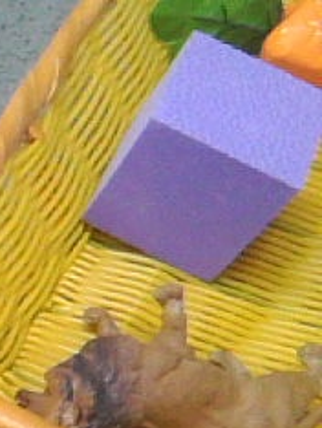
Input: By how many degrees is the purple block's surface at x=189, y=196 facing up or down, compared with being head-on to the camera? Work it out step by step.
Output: Normal (right, down, forward): (-0.22, 0.60, -0.77)
Result: 37 degrees down
